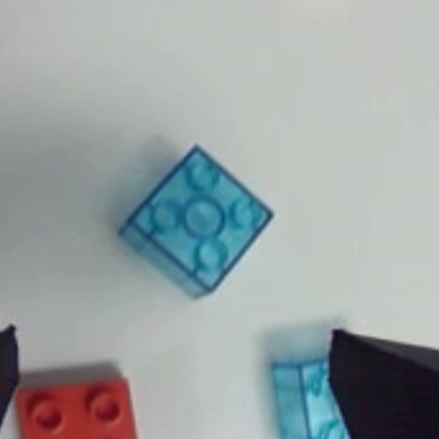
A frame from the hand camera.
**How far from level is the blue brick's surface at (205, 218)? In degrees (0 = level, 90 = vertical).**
2°

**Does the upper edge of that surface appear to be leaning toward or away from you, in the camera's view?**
away from me

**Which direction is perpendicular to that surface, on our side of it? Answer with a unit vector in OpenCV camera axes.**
(0.27, -0.21, -0.94)

